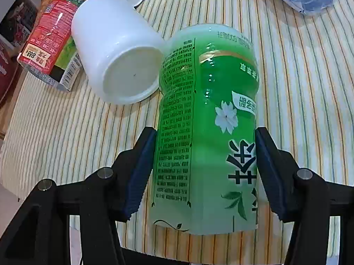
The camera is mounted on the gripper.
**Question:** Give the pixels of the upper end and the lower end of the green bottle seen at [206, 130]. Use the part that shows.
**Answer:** [206, 24] and [205, 234]

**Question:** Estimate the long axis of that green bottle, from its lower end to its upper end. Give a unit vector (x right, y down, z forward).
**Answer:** x=0.05, y=-0.98, z=0.19

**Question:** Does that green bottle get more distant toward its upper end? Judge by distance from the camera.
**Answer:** Yes

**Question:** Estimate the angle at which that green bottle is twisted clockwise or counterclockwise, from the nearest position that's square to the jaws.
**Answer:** 1 deg CW

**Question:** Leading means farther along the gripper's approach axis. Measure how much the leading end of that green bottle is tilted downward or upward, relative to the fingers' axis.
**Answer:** 49 deg up

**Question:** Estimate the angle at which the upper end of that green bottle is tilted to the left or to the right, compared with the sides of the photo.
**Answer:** 0 deg

